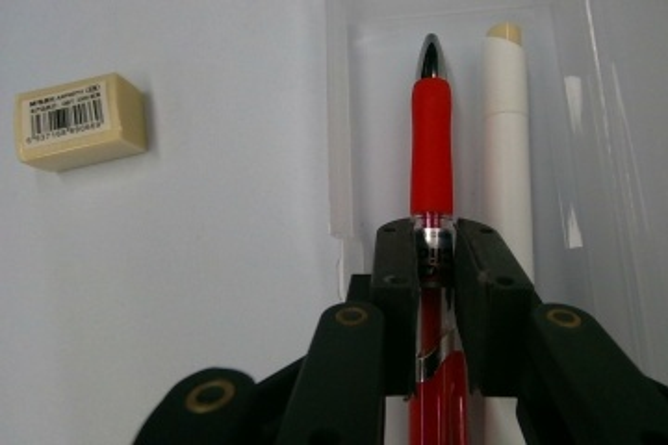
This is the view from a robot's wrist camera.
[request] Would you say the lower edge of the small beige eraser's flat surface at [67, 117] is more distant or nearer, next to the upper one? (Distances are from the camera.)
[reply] Nearer
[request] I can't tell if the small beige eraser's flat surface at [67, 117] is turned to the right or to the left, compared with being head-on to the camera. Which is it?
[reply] Left
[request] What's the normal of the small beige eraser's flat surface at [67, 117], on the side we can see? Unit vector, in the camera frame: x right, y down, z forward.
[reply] [-0.21, -0.13, -0.97]
